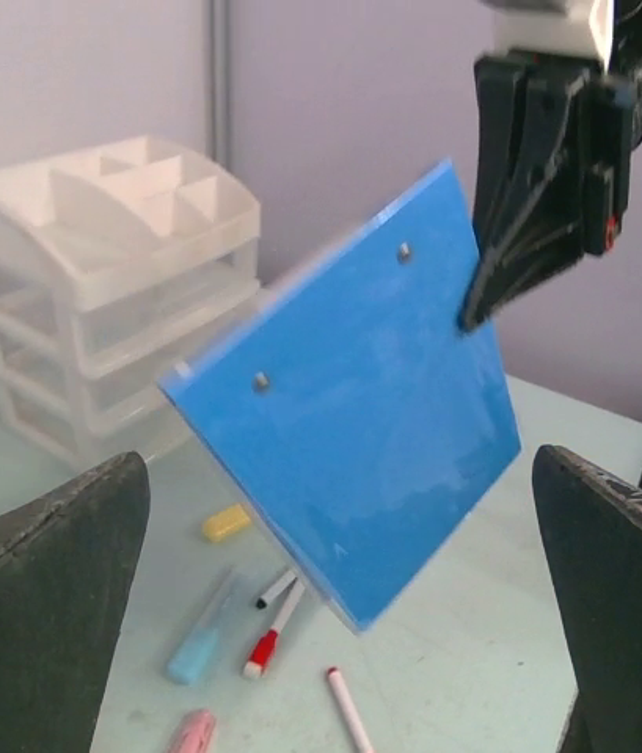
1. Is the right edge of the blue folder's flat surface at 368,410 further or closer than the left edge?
further
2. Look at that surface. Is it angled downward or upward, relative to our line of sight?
downward
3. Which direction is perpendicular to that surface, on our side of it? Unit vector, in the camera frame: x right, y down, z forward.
[0.57, 0.36, -0.74]
